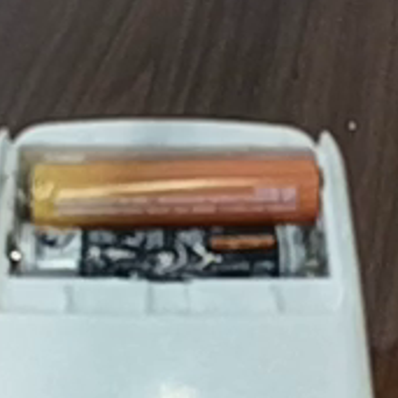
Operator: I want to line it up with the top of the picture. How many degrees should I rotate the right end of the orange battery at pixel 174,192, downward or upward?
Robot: Turn it 2° downward.
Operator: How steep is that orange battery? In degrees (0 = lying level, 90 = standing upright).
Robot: 27°.
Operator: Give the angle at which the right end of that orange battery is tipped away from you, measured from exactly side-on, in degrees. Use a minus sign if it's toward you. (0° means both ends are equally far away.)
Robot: 2
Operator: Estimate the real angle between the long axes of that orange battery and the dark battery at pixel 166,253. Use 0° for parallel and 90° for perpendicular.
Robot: 2°.
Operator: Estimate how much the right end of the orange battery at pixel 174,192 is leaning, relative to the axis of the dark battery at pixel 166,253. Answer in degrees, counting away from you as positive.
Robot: -2
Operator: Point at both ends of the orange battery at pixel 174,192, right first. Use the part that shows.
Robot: 320,188 and 28,196
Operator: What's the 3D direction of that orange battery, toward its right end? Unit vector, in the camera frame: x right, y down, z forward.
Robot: [1.00, -0.03, 0.07]
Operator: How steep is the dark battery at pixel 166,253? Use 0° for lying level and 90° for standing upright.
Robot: 30°.
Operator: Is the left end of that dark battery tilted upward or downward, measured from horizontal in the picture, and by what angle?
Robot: 0°.
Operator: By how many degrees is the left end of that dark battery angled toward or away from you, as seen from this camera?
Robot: 3° toward me.
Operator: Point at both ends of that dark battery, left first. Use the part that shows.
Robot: 12,252 and 320,251
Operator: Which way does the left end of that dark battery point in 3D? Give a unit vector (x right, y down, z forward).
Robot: [-1.00, 0.00, -0.10]
